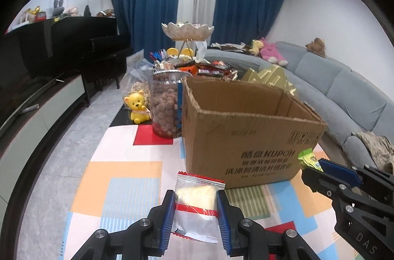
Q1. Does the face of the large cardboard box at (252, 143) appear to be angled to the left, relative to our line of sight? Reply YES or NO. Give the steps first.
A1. Normal (right, down, forward): x=0.14, y=0.58, z=-0.80
Result: NO

